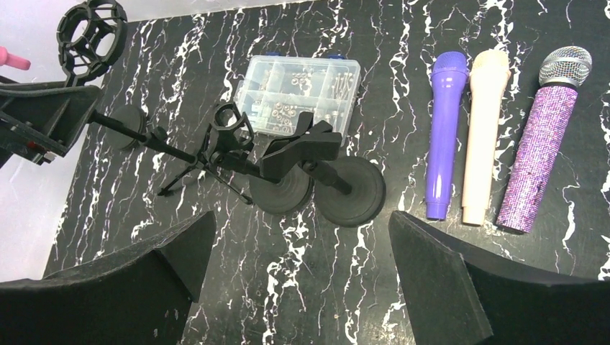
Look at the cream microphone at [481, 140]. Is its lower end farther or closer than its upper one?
Closer.
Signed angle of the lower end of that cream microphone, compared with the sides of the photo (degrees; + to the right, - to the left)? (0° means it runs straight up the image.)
-6
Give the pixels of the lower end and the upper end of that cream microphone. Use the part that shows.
[471, 224] and [491, 49]
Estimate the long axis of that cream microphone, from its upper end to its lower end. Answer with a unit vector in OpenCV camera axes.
[-0.16, 0.98, -0.09]
